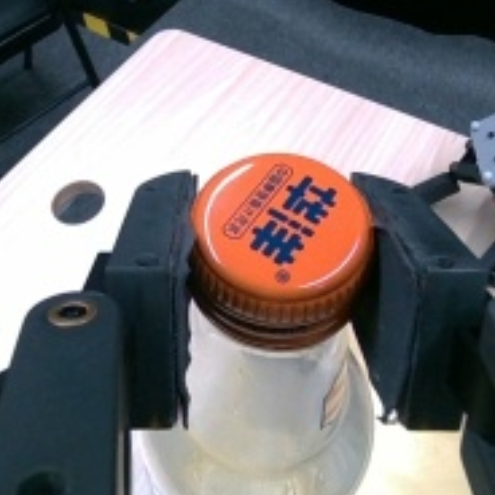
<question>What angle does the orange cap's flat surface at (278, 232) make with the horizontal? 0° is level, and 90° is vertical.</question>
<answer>4°</answer>
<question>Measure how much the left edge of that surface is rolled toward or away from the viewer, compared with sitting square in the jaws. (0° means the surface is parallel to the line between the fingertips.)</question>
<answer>away by 1°</answer>
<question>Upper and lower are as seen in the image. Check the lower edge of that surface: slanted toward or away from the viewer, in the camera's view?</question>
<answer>toward</answer>
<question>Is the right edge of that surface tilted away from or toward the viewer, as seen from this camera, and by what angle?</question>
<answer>away by 4°</answer>
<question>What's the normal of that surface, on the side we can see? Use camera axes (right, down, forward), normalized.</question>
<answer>x=0.01, y=-0.57, z=-0.82</answer>
